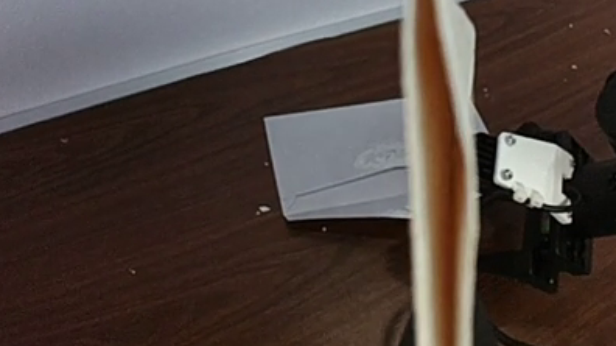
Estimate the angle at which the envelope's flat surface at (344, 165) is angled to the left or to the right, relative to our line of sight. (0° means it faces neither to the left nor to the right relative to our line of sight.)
5° to the right
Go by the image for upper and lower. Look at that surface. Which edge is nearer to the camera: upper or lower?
The lower edge
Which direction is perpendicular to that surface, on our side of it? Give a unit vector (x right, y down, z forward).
(0.01, -0.55, -0.83)
